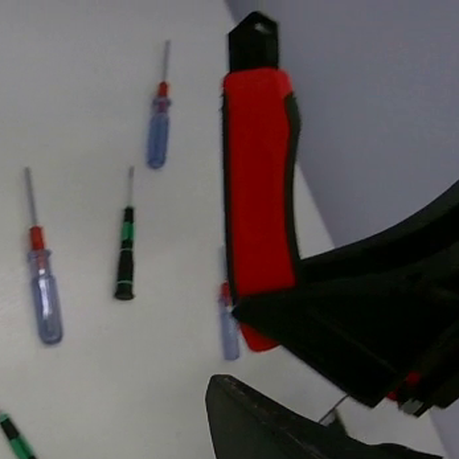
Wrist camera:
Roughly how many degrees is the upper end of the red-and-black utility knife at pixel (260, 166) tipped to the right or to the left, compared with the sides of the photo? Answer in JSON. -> {"direction": "left", "degrees": 2}
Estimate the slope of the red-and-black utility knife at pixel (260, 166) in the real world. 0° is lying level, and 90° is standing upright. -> 28 degrees.
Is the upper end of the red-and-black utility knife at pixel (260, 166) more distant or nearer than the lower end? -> Nearer.
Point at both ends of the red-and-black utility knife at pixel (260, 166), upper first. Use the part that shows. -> (254, 13) and (264, 301)
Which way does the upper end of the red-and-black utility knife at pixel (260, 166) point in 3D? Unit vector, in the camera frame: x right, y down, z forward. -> (-0.08, -0.93, -0.37)
